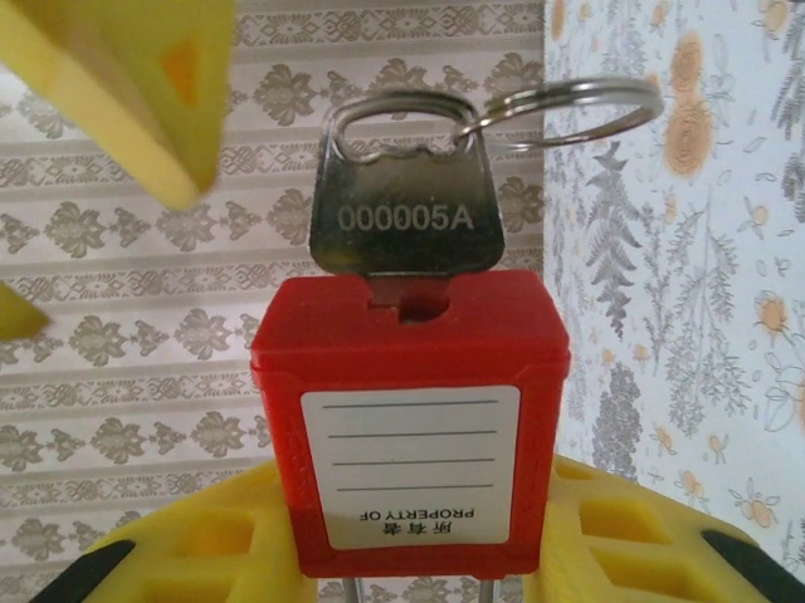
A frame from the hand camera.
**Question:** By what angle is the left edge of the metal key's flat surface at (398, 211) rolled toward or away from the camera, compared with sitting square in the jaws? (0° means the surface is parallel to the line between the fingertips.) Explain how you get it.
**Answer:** Normal (right, down, forward): (-0.03, 0.18, -0.98)
Line between the fingertips: (1.00, -0.02, -0.02)
Result: 1 degree away

